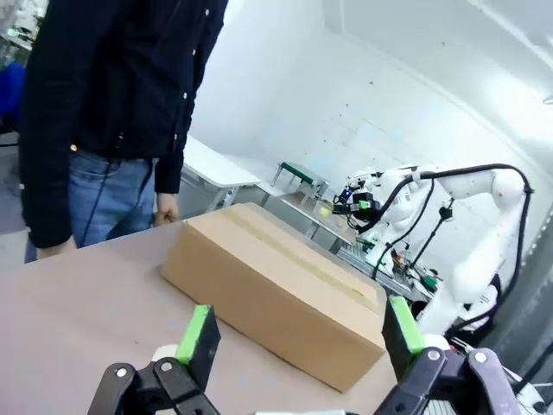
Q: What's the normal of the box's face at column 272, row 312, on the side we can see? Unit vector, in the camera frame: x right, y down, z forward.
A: (-0.23, 0.14, -0.96)
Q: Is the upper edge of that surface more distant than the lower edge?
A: no
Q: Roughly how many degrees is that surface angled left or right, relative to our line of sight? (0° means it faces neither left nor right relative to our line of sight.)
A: 15° left
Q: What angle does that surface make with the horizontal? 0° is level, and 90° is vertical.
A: 89°
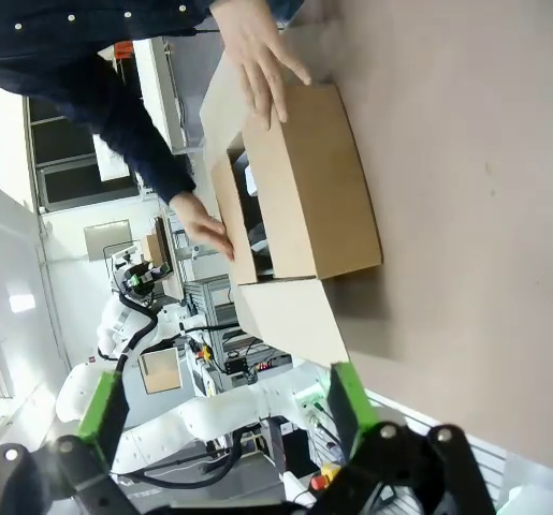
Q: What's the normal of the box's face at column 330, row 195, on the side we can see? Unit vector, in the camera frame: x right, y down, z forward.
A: (0.40, -0.08, -0.91)
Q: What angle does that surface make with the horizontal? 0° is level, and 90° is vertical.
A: 90°
